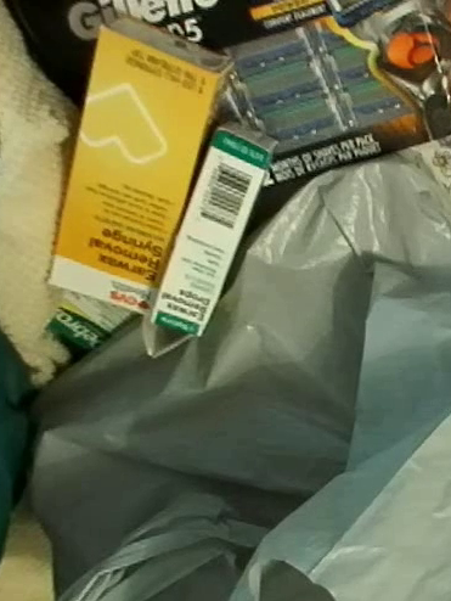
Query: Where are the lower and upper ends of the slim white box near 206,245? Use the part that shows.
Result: 164,359 and 248,129
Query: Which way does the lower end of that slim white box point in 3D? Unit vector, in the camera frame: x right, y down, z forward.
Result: [-0.33, 0.89, 0.32]
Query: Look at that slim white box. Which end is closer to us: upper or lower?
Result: upper
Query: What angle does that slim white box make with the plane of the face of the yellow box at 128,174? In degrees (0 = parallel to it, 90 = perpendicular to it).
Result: 5 degrees
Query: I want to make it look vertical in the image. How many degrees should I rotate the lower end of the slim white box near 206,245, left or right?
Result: turn it right by 20 degrees
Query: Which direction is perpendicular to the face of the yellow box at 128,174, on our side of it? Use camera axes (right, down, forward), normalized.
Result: [-0.16, 0.38, -0.91]
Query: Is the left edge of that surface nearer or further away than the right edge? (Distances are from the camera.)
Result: further away
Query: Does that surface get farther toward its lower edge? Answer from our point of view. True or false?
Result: true
